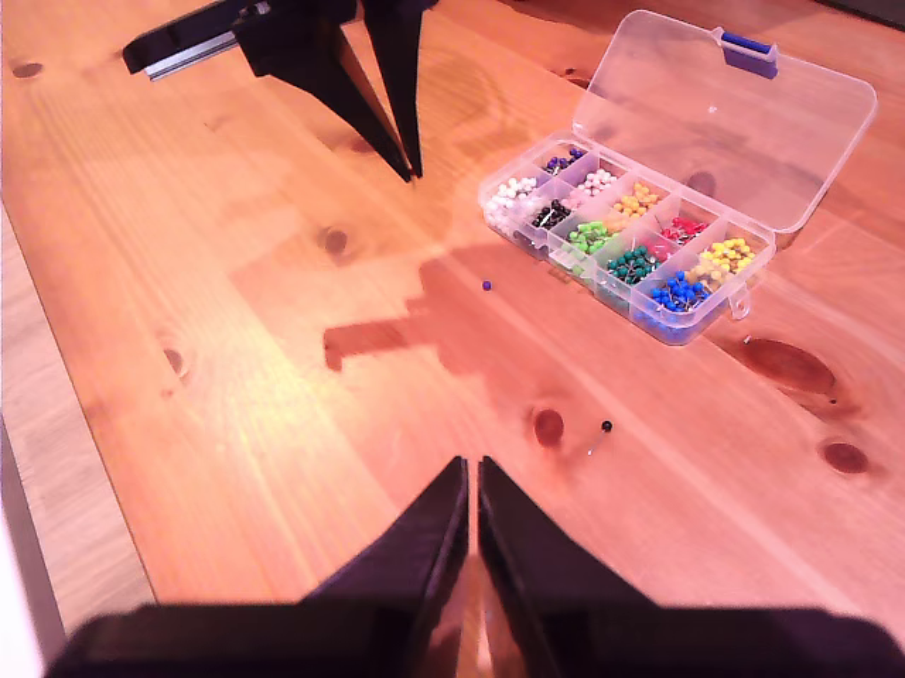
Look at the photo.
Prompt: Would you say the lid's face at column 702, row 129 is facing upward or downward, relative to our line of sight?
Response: Upward

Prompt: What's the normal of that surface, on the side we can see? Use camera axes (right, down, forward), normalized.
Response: (-0.20, -0.60, -0.78)

